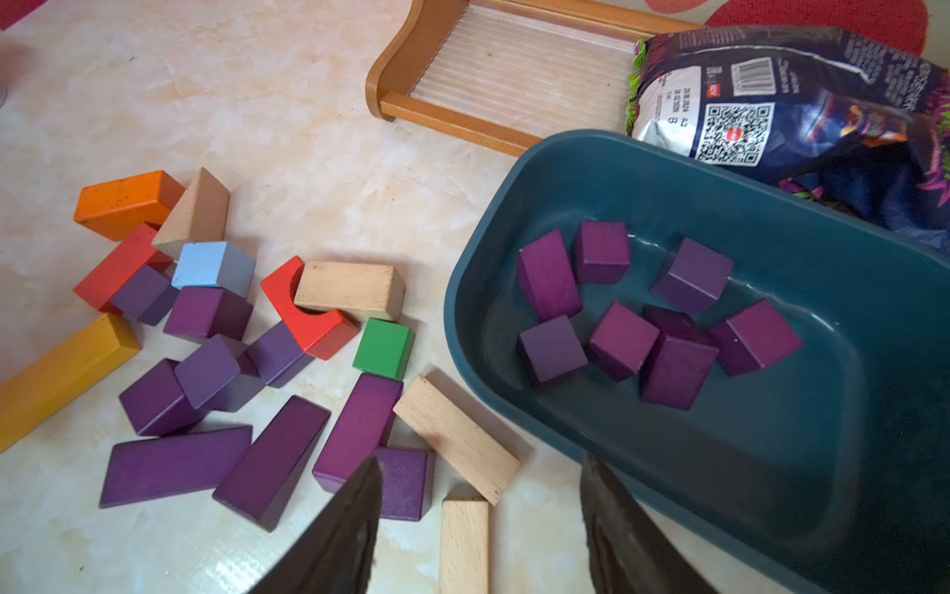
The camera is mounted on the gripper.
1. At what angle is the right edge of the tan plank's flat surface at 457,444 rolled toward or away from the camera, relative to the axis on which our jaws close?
3 deg toward
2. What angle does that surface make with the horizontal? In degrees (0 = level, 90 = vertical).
1 deg
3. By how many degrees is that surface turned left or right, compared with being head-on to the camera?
6 deg left
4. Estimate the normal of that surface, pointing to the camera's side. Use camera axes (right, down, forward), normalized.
(-0.05, -0.36, -0.93)
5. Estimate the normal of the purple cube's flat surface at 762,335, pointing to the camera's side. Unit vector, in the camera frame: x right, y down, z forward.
(-0.08, -0.35, -0.93)
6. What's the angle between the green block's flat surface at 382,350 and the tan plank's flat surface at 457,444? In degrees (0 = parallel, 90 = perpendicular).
0 deg
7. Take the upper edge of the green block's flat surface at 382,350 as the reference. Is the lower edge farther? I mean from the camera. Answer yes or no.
No
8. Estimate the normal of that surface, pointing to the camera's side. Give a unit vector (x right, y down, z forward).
(-0.05, -0.36, -0.93)
